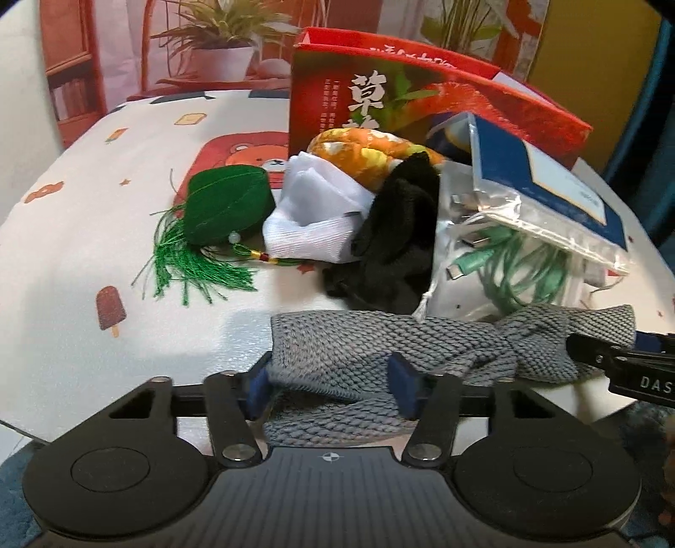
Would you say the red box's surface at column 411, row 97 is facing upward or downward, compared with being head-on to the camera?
down

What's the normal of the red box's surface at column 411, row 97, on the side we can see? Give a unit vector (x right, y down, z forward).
(0.03, 0.75, -0.66)

